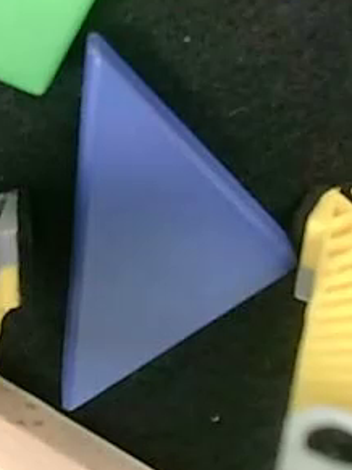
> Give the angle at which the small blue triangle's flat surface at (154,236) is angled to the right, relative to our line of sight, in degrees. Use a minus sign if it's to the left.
8
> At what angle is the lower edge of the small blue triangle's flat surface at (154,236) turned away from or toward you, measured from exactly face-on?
35 deg away from me
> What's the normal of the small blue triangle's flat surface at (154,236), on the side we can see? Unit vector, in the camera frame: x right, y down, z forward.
(0.13, 0.56, -0.82)
